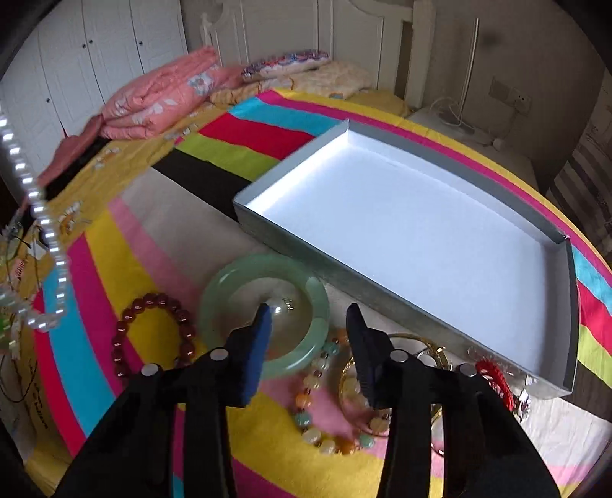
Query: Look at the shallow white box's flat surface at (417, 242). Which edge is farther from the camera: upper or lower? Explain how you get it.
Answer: Normal (right, down, forward): x=-0.04, y=-0.56, z=-0.83
Result: The upper edge.
